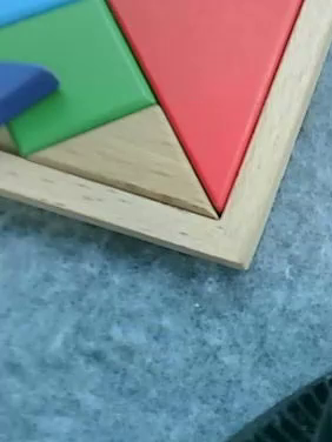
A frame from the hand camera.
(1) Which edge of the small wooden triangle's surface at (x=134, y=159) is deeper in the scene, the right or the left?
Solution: Left
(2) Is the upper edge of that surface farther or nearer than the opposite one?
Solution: Farther
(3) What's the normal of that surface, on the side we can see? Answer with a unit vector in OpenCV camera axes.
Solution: x=-0.25, y=-0.28, z=-0.93
